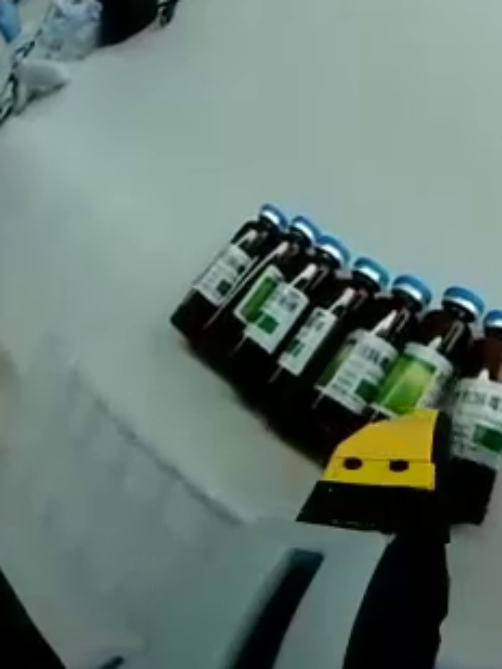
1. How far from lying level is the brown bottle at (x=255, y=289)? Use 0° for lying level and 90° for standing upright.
0 degrees
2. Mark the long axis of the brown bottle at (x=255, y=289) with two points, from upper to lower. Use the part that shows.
(x=312, y=224) and (x=202, y=355)
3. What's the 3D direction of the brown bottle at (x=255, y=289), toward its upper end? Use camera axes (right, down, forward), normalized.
[0.64, -0.77, 0.06]
